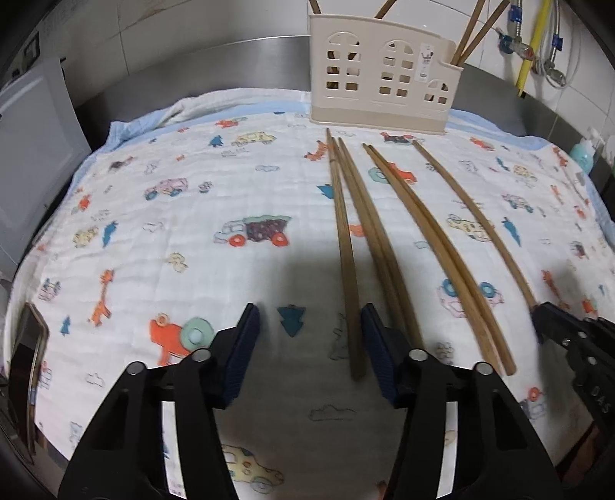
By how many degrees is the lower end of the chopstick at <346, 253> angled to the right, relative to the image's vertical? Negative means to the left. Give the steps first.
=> Ends: lower <358, 380>; upper <327, 128>
Result: 7
